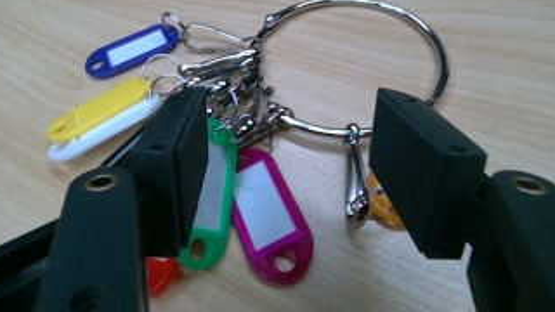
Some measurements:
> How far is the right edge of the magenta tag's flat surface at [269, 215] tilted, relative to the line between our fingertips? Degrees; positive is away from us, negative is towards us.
-7
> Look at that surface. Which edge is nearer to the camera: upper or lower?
The lower edge
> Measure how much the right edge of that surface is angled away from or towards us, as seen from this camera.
Towards us by 6 degrees
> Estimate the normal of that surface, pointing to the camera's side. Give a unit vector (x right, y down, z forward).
[-0.08, -0.47, -0.88]
